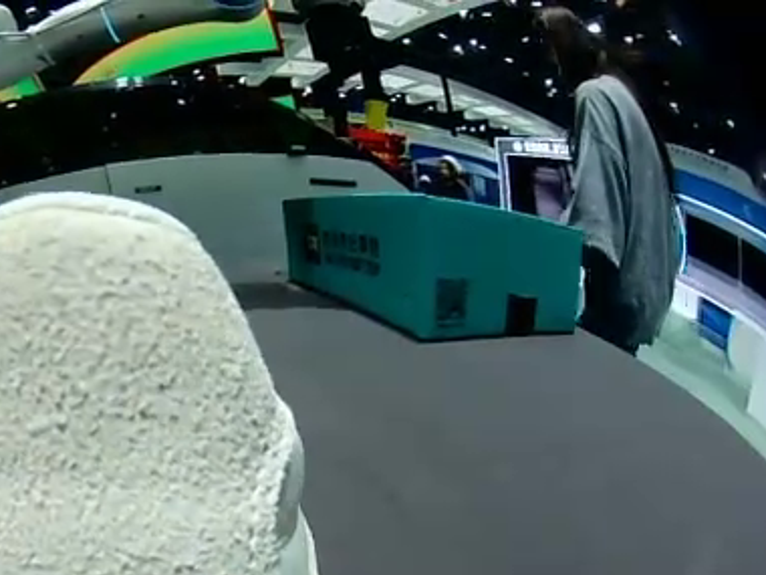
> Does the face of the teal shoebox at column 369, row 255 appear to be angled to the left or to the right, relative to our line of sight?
To the left
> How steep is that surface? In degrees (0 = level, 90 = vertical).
89°
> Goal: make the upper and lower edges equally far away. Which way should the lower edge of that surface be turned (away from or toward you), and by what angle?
Turn it toward me by 4°
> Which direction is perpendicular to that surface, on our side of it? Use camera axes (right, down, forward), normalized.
[-0.83, 0.05, -0.55]
